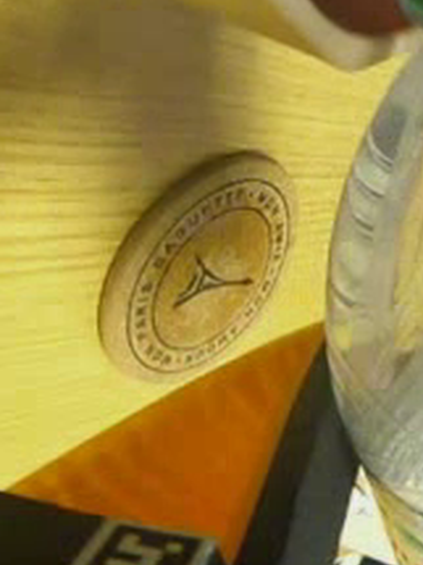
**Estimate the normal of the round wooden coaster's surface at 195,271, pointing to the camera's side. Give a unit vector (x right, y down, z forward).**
x=0.75, y=0.44, z=-0.50

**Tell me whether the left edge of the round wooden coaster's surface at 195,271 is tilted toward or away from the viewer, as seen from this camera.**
toward

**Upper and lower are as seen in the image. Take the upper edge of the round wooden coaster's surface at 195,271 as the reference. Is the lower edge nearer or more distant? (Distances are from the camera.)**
more distant

